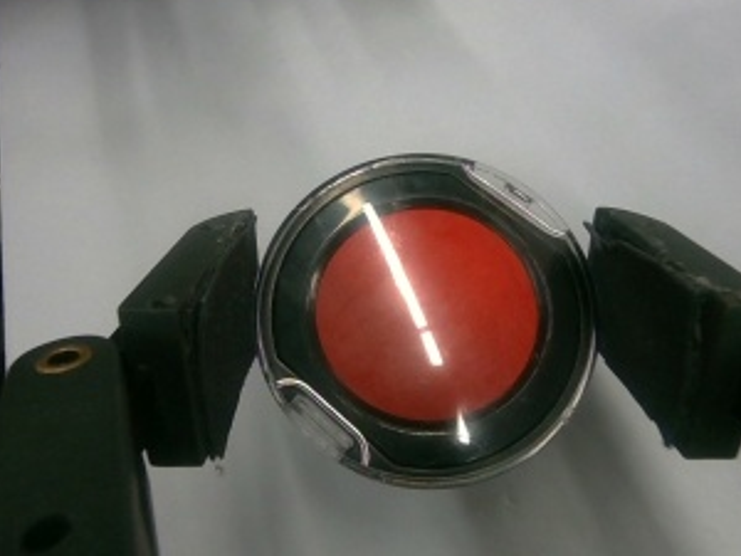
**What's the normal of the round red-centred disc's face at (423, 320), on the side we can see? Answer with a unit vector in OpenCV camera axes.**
[-0.07, -0.35, -0.94]

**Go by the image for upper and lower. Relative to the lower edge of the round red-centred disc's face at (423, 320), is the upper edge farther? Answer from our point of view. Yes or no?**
Yes

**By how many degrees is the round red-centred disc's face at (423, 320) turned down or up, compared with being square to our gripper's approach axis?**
40° up

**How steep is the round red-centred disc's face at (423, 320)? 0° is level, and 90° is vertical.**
10°

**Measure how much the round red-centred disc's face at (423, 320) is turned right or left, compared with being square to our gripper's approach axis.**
4° left

